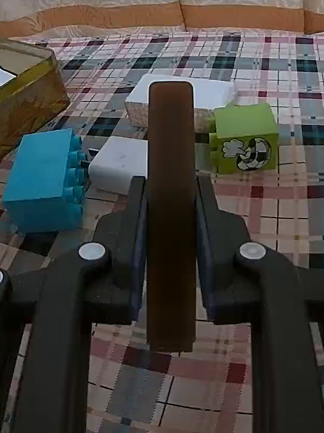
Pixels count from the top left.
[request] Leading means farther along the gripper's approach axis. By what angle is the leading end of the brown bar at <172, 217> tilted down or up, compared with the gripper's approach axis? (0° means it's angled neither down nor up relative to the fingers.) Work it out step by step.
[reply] Ends: upper <172, 81>; lower <171, 352>
Axis, lower to upper (right, down, forward): [0.01, -1.00, 0.05]
Fingers: [0.01, -0.57, 0.82]
Result: Up by 53°.
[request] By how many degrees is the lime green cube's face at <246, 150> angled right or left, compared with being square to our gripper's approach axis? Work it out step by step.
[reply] Normal (right, down, forward): [-0.07, 0.78, -0.62]
Fingers: [0.01, -0.57, 0.82]
Result: Left by 4°.
